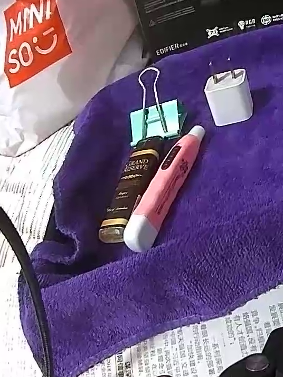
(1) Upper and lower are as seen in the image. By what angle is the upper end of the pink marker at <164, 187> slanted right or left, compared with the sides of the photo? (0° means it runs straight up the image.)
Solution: right by 29 degrees
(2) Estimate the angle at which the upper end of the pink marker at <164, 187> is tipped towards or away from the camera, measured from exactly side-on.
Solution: away by 32 degrees
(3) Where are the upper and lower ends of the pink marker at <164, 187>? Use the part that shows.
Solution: <201, 126> and <133, 251>
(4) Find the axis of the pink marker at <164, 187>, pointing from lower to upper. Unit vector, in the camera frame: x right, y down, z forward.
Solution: (0.46, -0.75, 0.47)
